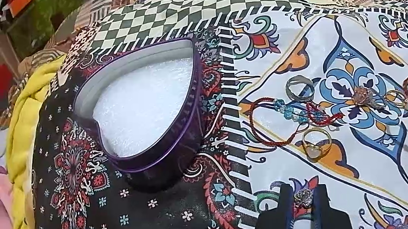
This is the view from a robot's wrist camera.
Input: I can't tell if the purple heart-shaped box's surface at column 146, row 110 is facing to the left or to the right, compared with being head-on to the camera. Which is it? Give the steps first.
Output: Normal (right, down, forward): x=-0.20, y=-0.66, z=-0.73
Result: to the left
